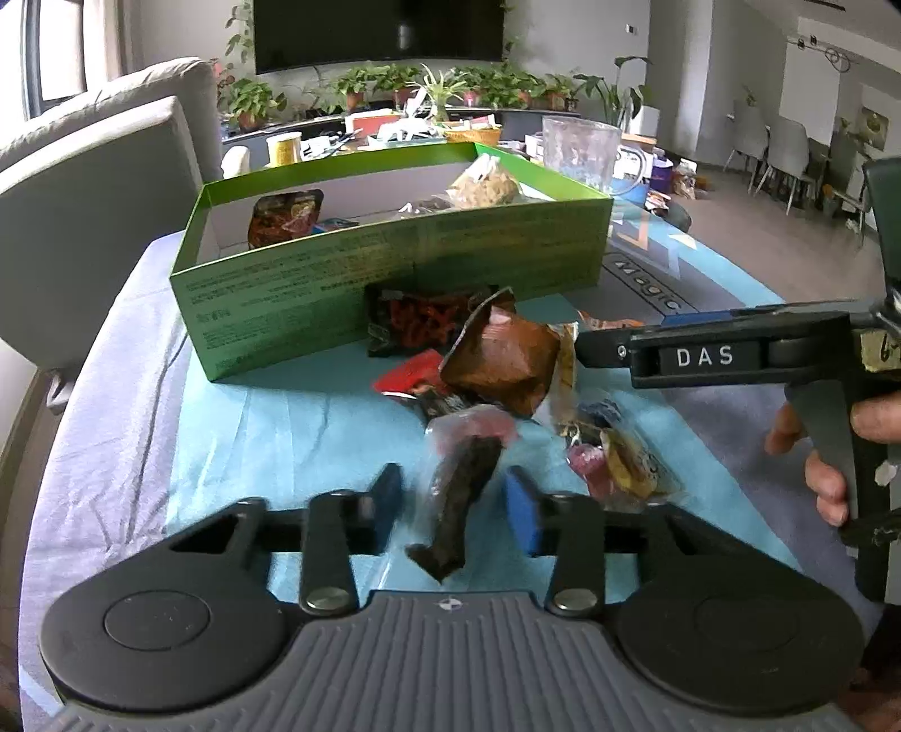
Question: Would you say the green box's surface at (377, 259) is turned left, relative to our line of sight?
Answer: No

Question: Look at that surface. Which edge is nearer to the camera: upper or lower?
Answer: Upper

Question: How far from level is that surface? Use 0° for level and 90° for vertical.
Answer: 89 deg

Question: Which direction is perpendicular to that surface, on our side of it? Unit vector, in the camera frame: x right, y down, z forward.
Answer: [0.41, 0.59, -0.69]

